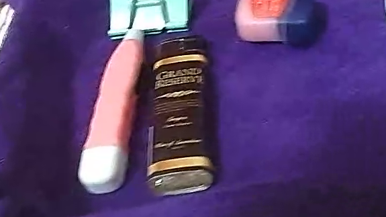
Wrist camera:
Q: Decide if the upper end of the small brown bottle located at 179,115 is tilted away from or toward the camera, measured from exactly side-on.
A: Away
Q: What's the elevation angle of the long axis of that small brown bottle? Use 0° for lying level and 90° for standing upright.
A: 1 deg
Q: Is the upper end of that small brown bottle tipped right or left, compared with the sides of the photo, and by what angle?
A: 1 deg left
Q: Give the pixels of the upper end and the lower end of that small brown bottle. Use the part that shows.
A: 180,35 and 182,194
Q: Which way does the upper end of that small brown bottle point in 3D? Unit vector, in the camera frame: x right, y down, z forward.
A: [-0.04, -0.74, 0.68]
